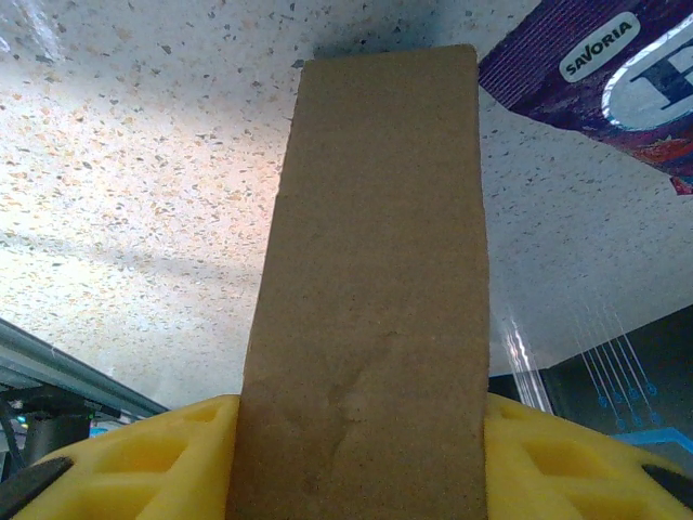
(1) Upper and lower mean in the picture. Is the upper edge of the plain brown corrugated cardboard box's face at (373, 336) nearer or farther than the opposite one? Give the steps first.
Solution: Normal (right, down, forward): [-0.20, -0.37, -0.91]
Result: farther
